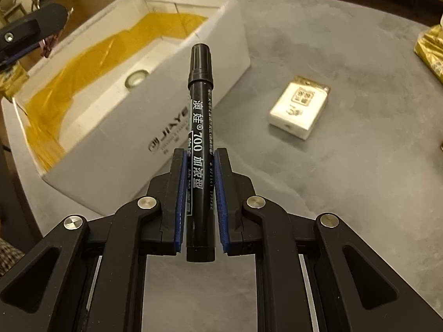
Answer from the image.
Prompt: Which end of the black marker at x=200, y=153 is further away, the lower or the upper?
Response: Upper

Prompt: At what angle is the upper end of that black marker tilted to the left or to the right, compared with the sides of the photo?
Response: 0 degrees

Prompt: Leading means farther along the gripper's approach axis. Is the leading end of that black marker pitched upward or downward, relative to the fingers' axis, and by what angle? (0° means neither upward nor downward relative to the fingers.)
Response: Up by 39 degrees

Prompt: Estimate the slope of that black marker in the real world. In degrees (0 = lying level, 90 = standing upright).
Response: 8 degrees

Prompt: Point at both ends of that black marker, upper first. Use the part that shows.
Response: x=200, y=43 and x=199, y=262

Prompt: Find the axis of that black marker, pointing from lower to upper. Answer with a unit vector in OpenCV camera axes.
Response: x=-0.04, y=-0.95, z=0.32

